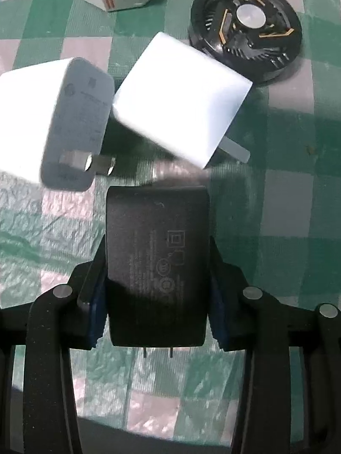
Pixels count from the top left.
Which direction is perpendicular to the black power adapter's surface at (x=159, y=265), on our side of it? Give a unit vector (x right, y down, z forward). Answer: [0.02, 0.08, -1.00]
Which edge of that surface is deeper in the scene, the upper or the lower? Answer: lower
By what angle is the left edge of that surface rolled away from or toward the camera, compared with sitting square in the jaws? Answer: 2° away
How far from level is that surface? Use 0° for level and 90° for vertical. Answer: 6°
